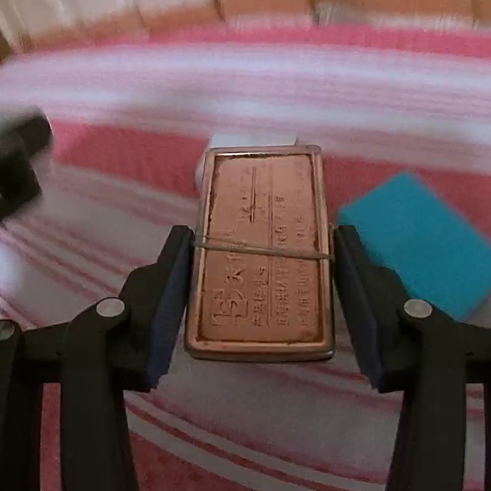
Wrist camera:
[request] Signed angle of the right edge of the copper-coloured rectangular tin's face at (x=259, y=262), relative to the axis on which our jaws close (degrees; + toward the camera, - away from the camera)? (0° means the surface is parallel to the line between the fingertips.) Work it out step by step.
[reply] Normal (right, down, forward): [-0.15, -0.45, -0.88]
Line between the fingertips: [1.00, 0.01, -0.04]
Result: 7
